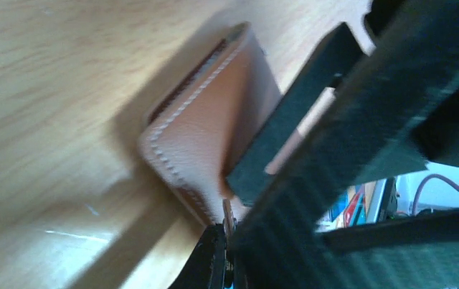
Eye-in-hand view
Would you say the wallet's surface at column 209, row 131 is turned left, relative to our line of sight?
No.
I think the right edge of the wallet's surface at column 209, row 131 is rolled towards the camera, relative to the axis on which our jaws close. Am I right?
No.
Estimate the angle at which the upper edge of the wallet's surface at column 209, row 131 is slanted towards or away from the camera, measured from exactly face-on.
6 deg away.
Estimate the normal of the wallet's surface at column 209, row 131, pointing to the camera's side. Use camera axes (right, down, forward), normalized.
[0.75, -0.04, -0.65]
